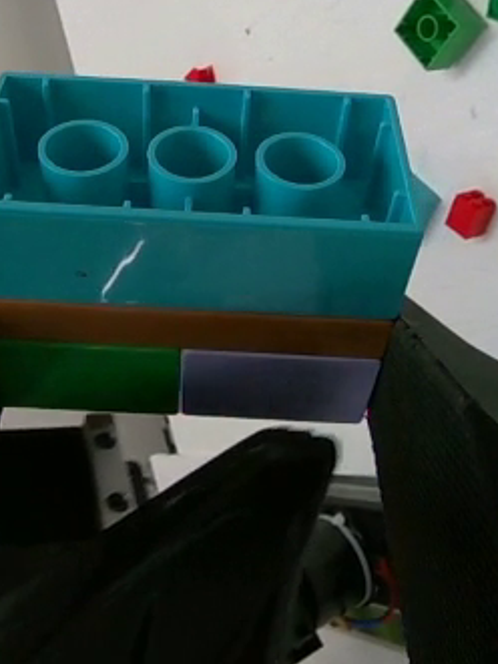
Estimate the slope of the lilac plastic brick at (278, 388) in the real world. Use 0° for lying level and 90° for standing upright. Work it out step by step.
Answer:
Ends: right (377, 397); left (180, 379)
Axis, left to right (right, down, forward): [0.99, 0.09, 0.12]
Up: [-0.80, 0.26, -0.54]
Result: 56°
